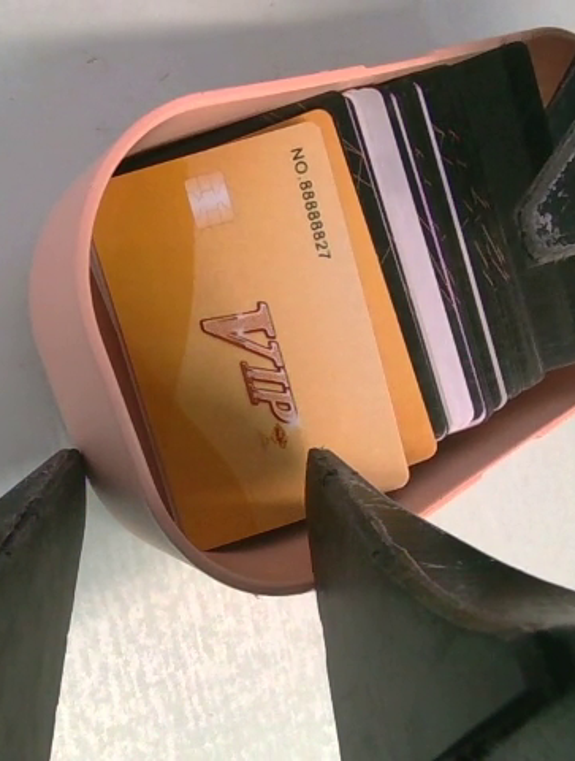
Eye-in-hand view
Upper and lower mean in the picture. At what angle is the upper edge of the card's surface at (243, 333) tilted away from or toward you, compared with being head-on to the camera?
Toward by 2°
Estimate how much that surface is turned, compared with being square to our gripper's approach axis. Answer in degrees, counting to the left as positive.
-12
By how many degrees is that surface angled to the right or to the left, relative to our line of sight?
Right by 12°
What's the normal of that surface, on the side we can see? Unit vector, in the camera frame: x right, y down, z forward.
[0.27, 0.10, -0.96]
